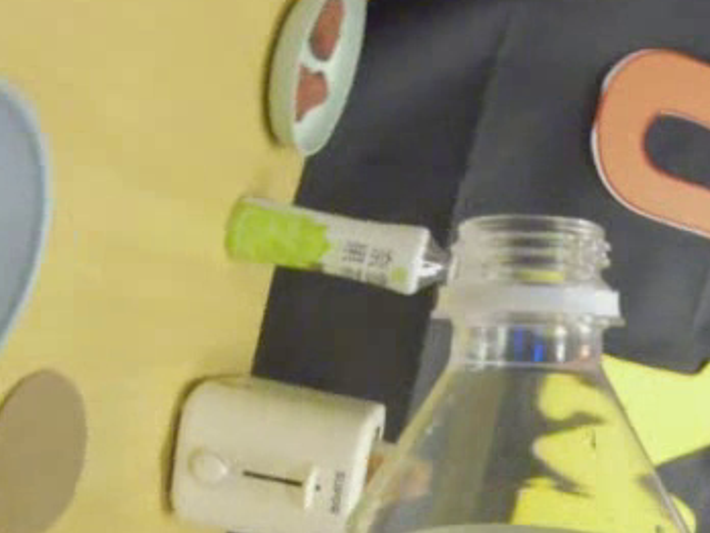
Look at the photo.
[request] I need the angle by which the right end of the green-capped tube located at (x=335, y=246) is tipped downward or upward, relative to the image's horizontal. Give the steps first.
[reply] Ends: right (x=444, y=270); left (x=225, y=224)
Result: down by 12 degrees
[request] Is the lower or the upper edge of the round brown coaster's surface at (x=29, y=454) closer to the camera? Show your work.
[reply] Normal (right, down, forward): x=0.97, y=0.17, z=-0.16
Result: upper
